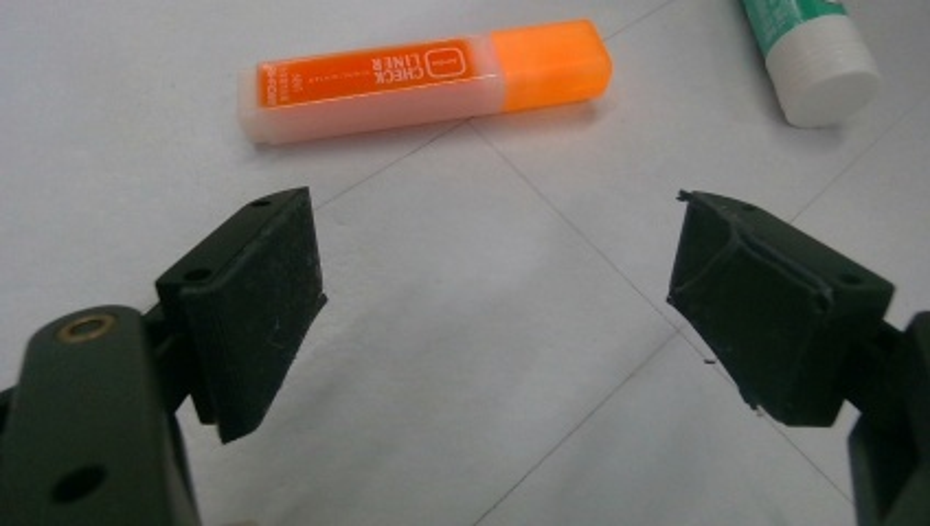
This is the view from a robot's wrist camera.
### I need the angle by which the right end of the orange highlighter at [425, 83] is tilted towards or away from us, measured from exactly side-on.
6° away

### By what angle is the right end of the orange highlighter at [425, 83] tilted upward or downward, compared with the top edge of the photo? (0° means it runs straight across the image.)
8° up

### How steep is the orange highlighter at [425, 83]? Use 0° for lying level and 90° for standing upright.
2°

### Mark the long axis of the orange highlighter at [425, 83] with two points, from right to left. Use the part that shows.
[610, 56] and [237, 111]

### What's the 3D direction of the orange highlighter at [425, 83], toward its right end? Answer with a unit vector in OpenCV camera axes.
[0.98, -0.19, 0.11]

